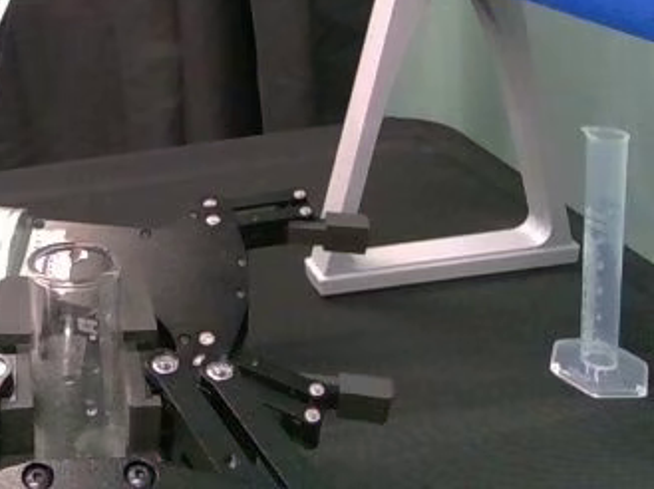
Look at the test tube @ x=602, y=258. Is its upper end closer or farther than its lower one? Closer.
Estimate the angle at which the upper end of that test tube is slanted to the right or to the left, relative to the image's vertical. To the right by 3 degrees.
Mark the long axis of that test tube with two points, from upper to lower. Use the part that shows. x=609, y=128 and x=596, y=397
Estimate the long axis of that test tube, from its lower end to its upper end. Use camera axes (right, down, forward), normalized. (-0.01, -0.85, -0.53)
